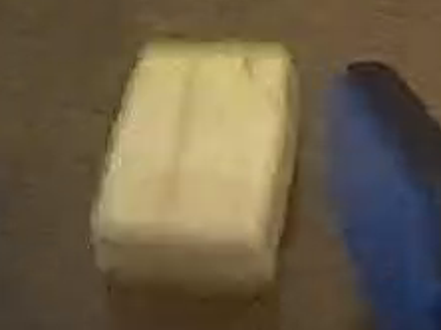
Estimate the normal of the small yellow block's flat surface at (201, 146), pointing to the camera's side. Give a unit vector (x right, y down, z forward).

[-0.08, -0.61, -0.79]

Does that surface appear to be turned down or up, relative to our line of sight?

up

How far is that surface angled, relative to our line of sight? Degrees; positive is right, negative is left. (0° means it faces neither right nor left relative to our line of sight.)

-6

